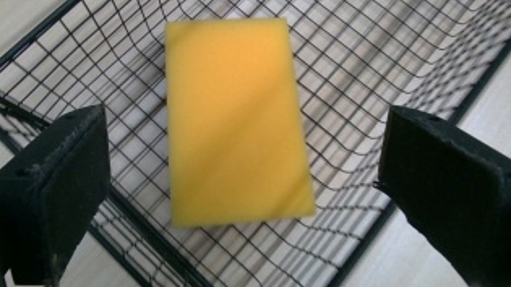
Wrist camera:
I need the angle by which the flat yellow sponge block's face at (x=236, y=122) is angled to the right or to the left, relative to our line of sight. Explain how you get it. Normal (right, down, forward): x=0.14, y=-0.16, z=-0.98
Result: To the right by 5 deg.
